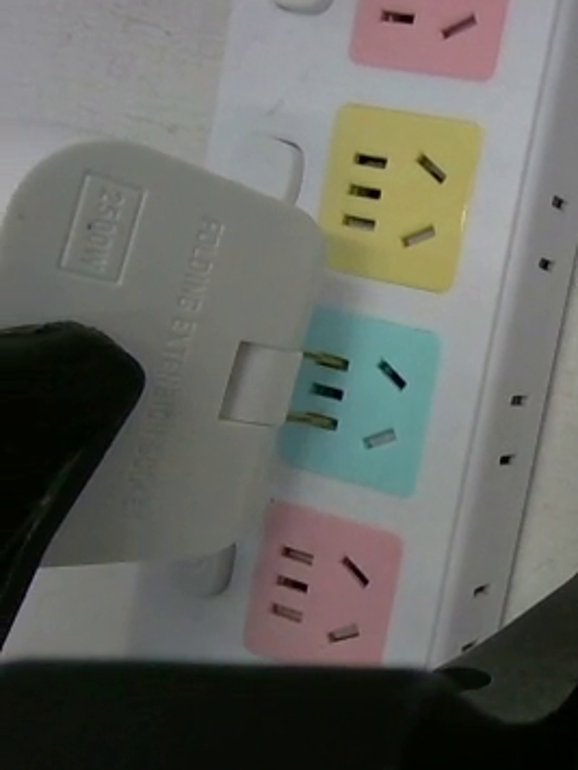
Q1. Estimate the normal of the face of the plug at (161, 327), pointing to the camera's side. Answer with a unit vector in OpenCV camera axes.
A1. [0.66, 0.19, -0.73]

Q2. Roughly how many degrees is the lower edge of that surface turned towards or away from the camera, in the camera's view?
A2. away from the camera by 11 deg

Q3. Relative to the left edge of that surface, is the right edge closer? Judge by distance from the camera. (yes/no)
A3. no

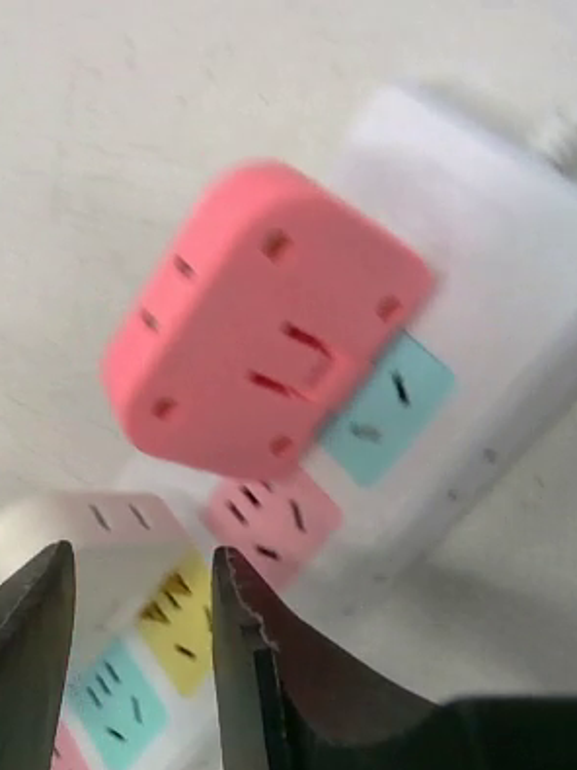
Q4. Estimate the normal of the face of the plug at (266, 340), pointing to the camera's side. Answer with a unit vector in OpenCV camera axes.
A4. [0.51, 0.54, -0.67]

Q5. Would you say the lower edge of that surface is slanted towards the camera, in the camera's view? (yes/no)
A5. no

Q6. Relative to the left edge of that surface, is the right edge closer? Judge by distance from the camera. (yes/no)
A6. no

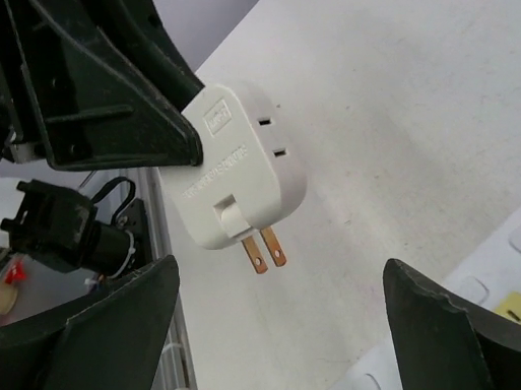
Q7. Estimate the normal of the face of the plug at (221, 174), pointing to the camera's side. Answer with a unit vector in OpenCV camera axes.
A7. [-0.64, 0.24, -0.73]

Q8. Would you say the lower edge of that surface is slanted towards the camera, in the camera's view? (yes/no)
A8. no

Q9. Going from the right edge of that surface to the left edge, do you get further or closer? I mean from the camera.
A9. further

